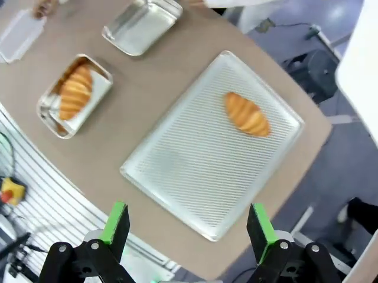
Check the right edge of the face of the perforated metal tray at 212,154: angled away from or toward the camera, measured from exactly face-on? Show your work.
Normal (right, down, forward): [0.11, 0.00, -0.99]
Result: away from the camera

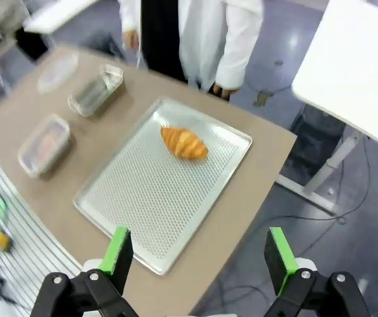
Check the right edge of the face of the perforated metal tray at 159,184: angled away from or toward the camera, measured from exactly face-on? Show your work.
Normal (right, down, forward): [-0.12, -0.45, -0.88]
Result: toward the camera

